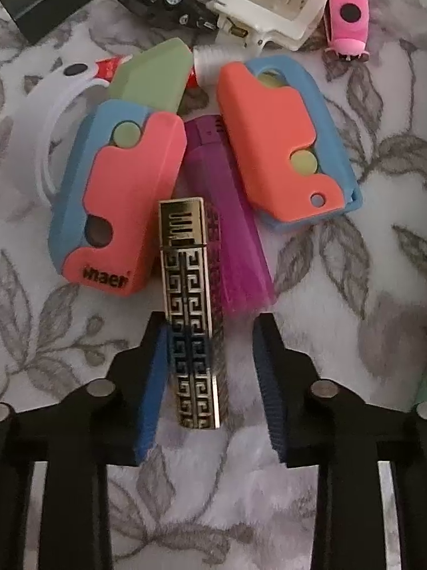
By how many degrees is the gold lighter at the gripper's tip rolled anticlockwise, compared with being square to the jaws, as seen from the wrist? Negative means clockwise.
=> 5
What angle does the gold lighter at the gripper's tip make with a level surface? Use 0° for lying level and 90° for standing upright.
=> 6 degrees
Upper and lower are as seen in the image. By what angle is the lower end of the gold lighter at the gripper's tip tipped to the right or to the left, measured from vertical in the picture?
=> 5 degrees right
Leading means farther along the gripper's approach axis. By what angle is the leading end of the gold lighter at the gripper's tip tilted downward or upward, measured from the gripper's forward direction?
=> 69 degrees up
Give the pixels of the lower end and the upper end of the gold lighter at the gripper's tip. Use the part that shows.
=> (205, 429) and (184, 198)
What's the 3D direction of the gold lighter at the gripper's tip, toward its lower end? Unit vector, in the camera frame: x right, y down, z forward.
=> x=0.09, y=1.00, z=0.05
